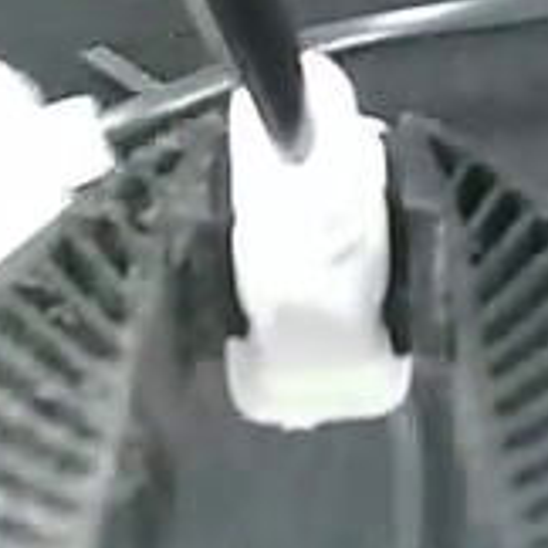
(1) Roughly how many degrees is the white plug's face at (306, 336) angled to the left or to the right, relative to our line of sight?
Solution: To the right by 3°.
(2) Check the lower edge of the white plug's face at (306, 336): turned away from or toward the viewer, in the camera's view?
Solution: Away from the viewer.
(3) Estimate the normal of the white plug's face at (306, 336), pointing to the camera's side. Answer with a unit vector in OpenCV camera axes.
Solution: [0.01, 0.70, -0.71]
